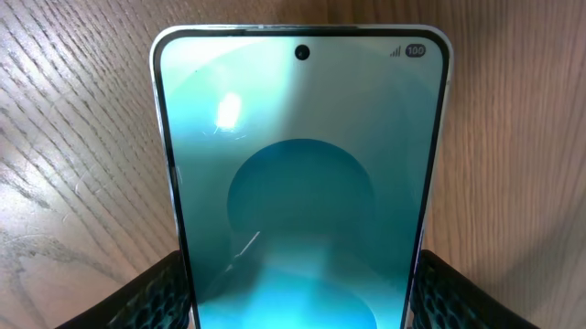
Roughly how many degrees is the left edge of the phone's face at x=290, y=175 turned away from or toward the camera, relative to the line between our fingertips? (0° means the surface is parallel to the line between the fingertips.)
1° toward
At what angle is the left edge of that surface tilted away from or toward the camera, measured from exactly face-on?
0°
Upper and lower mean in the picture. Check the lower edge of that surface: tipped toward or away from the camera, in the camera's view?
away
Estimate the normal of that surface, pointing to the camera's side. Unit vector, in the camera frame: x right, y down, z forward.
[0.00, 0.31, -0.95]
